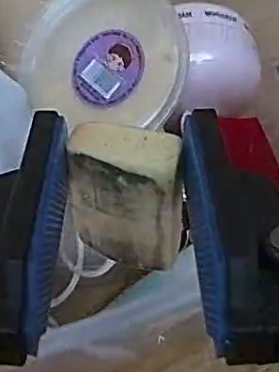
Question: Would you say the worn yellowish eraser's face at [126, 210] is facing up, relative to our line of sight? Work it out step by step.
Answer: Normal (right, down, forward): (-0.39, 0.55, -0.73)
Result: Nope

